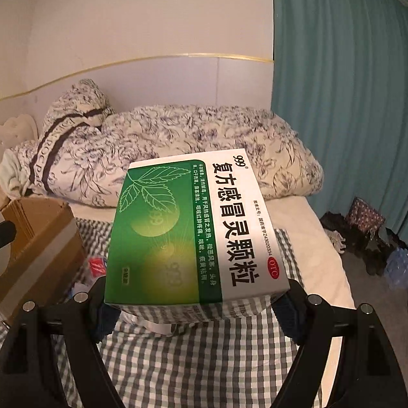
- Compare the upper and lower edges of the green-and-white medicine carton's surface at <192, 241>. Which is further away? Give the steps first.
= Normal (right, down, forward): [-0.07, -0.61, -0.79]
Result: the upper edge
